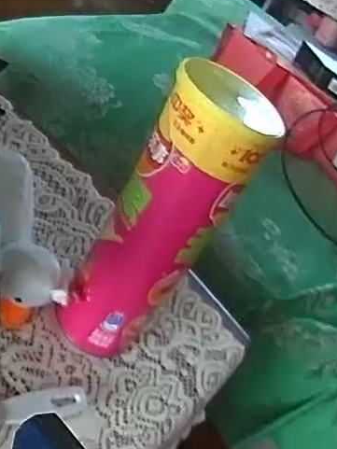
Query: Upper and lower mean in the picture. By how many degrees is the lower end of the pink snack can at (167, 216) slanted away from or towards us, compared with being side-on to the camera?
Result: Away by 35 deg.
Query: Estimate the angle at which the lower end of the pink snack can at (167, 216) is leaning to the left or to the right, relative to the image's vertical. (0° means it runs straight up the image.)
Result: Left by 32 deg.
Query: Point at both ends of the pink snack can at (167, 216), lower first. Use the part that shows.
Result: (77, 345) and (244, 79)
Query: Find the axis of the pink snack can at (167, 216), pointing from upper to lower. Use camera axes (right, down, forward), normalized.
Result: [-0.49, 0.68, 0.54]
